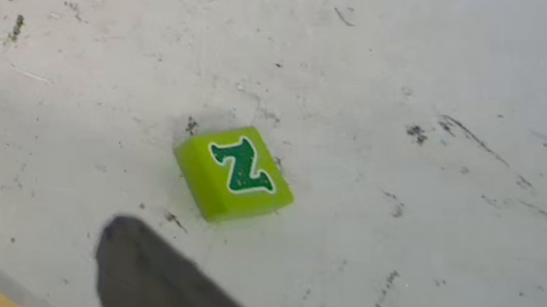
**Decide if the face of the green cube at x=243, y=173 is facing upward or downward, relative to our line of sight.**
up

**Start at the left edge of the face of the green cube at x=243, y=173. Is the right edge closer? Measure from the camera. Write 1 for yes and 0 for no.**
0

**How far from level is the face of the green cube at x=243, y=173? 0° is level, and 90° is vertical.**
2°

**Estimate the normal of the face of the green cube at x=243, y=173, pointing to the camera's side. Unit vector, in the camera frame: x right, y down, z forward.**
[0.42, -0.37, -0.83]

